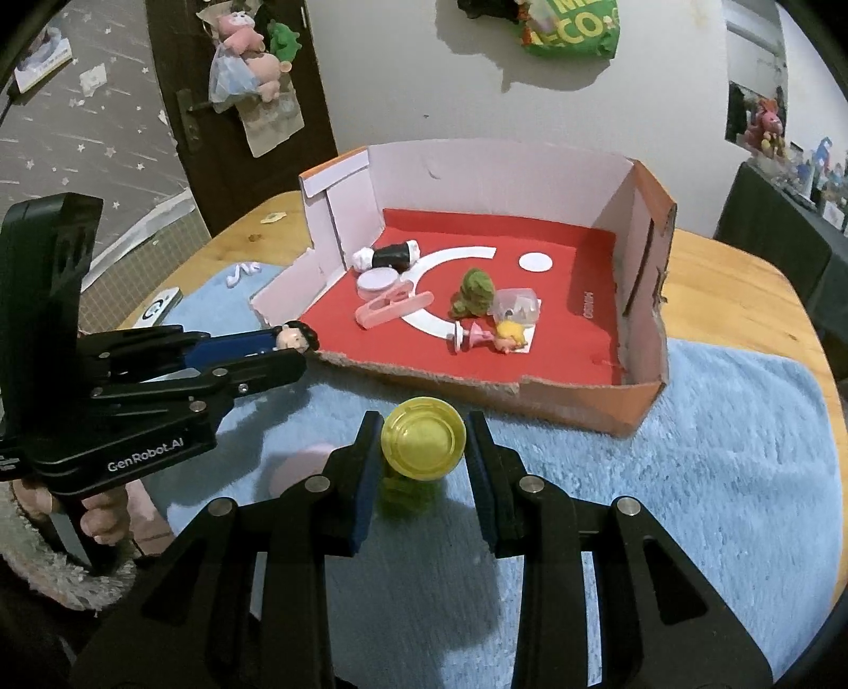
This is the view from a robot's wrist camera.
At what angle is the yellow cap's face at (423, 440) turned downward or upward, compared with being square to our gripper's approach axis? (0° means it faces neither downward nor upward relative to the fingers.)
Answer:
Upward by 43 degrees.
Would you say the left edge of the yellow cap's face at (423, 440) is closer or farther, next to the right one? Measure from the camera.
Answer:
Farther.
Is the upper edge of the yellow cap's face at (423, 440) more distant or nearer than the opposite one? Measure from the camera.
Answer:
More distant.
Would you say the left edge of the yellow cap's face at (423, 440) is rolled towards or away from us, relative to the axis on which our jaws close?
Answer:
Away from us.
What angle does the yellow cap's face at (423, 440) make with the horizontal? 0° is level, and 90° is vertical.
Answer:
16 degrees.
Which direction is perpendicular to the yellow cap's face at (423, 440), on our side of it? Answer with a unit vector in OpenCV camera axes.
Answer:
(-0.16, -0.45, -0.88)
